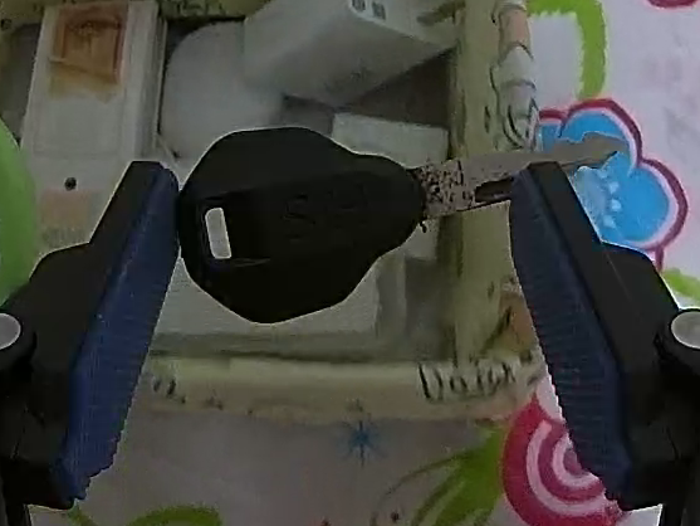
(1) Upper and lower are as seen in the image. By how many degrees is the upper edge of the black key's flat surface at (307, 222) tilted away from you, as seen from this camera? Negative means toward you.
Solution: -5
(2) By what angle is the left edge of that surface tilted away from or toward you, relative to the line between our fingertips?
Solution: 6° toward.
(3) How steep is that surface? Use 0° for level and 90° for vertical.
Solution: 21°.
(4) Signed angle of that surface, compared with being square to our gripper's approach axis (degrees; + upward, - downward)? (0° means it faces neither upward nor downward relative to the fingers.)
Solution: 27
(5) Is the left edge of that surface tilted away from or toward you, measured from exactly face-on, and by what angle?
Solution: 3° toward.
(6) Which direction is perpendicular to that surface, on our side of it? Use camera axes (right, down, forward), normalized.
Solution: [0.11, 0.14, -0.98]
